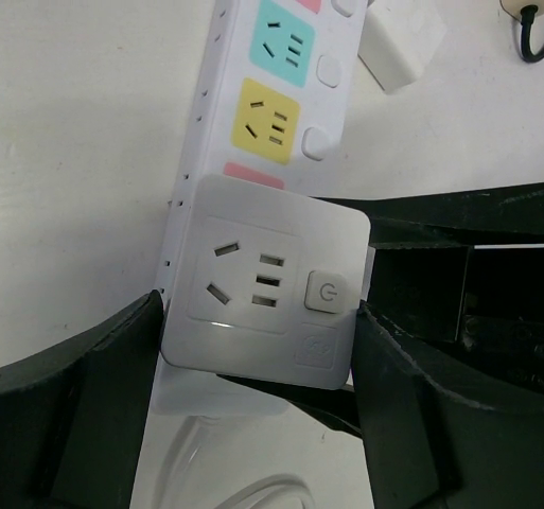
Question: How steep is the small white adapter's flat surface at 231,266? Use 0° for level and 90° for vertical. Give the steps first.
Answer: Normal (right, down, forward): [0.26, -0.15, -0.95]
Up: [0.53, 0.04, -0.85]
Result: 20°.

